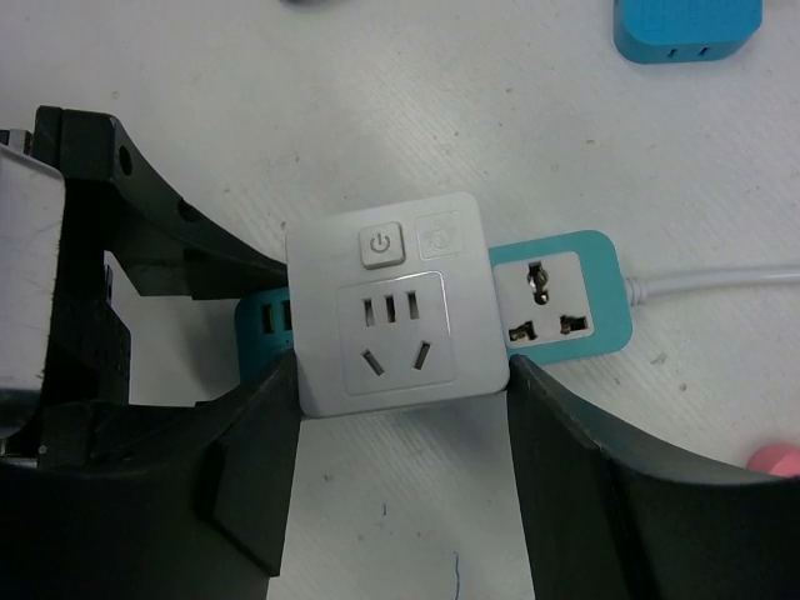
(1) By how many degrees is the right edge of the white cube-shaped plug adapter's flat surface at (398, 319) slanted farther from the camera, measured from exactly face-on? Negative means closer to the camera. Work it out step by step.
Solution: Normal (right, down, forward): (-0.14, -0.22, -0.96)
Result: -9
